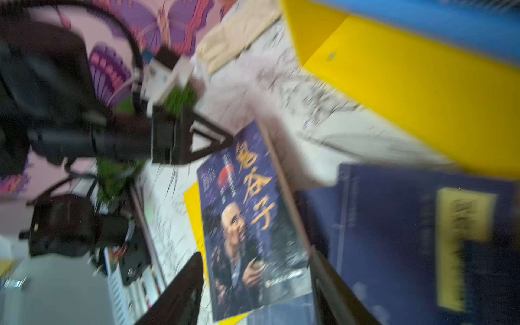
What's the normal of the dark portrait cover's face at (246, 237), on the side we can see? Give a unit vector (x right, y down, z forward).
x=-0.58, y=-0.29, z=-0.76
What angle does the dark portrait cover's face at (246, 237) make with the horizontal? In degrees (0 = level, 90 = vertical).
9°
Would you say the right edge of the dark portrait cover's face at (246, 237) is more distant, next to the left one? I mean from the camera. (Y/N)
N
